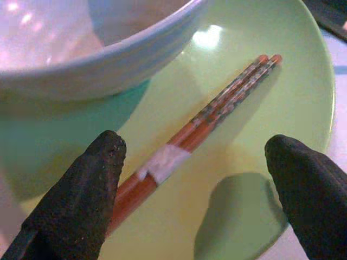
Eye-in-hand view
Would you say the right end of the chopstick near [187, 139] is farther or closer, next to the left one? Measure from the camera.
Farther.
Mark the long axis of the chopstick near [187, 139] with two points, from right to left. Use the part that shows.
[276, 51] and [99, 227]
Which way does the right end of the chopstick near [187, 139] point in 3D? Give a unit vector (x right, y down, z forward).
(0.69, -0.65, 0.32)
